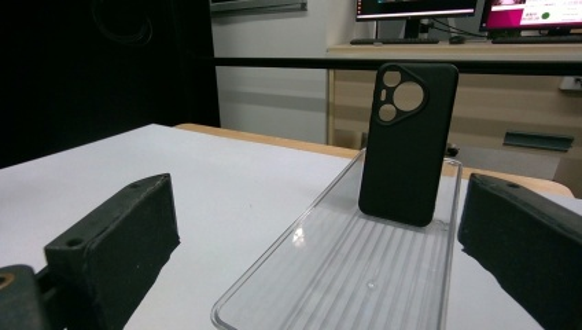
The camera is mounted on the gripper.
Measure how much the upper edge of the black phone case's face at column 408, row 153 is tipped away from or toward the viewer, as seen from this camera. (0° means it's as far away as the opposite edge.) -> 5 deg toward.
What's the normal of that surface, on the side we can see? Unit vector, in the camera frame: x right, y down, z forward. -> (-0.45, 0.11, -0.89)
